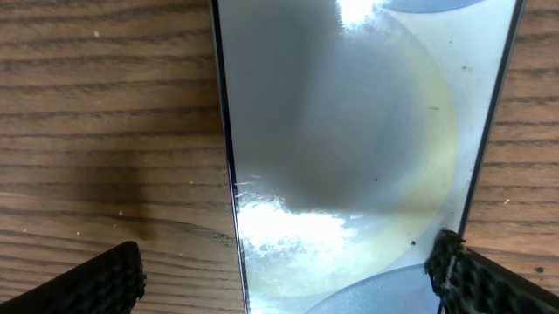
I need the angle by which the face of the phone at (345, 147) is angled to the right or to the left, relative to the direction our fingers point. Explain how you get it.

Normal (right, down, forward): x=-0.02, y=0.36, z=-0.93
Fingers: x=0.01, y=-0.44, z=0.90
Result: Left by 1 deg.

